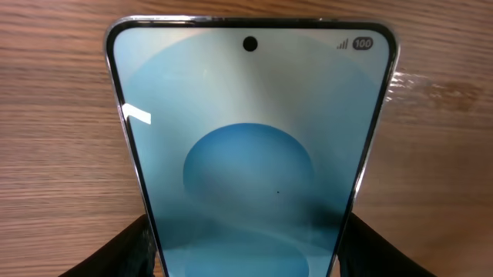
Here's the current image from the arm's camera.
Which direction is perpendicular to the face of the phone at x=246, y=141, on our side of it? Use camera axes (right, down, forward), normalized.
(-0.01, 0.43, -0.90)
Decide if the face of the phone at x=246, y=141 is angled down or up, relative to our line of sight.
down
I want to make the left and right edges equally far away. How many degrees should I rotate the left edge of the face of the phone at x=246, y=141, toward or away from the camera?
turn it 1° toward the camera
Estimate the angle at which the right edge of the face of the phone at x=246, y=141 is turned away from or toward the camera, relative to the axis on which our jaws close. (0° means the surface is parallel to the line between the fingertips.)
0°
